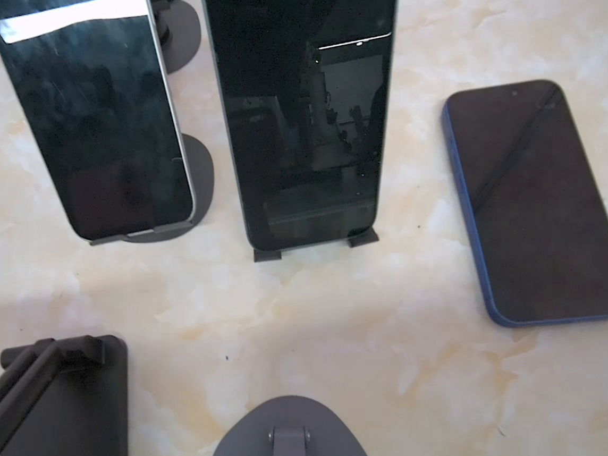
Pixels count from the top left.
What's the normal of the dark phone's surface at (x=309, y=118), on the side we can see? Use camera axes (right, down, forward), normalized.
(0.17, 0.55, -0.81)

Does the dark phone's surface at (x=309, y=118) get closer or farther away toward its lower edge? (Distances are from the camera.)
Farther away

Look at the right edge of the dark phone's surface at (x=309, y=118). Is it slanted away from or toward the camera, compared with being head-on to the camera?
Away

